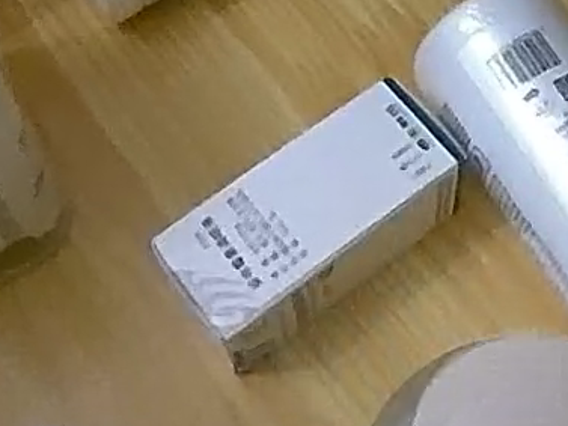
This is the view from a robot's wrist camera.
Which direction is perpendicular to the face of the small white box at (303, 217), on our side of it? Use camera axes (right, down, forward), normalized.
[-0.08, -0.39, -0.92]
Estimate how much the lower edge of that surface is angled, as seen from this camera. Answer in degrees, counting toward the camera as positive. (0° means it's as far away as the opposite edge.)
23
